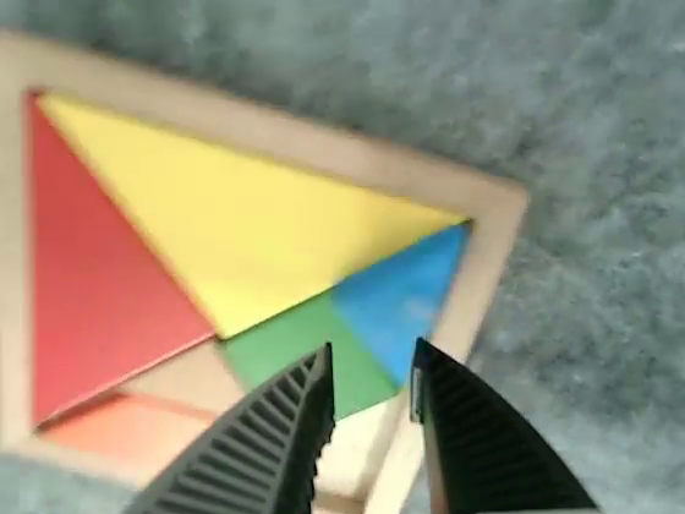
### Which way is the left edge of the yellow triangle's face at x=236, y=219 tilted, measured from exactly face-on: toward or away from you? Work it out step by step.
Normal (right, down, forward): [-0.13, 0.36, -0.92]
Result: away

